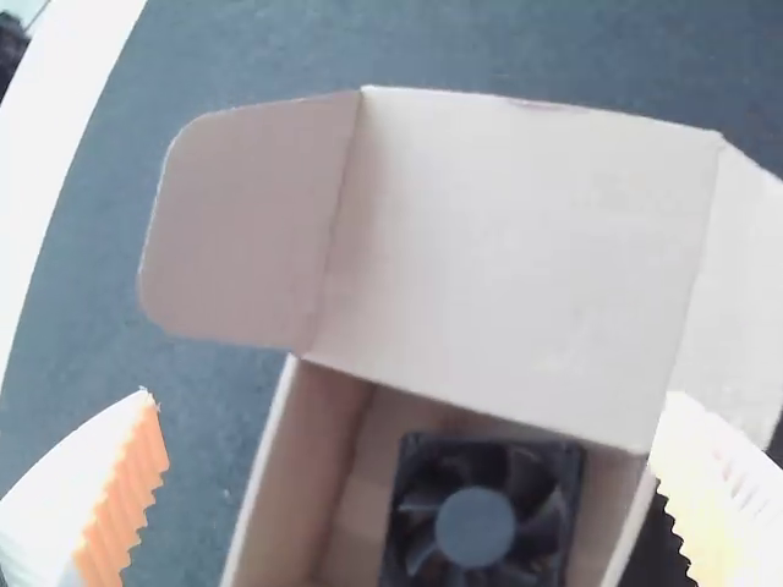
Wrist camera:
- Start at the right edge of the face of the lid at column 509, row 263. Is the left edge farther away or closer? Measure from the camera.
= farther away
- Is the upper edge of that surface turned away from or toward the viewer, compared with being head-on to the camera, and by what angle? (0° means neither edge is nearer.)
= away from the viewer by 7 degrees
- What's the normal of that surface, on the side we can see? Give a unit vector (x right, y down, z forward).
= (-0.40, -0.07, -0.91)
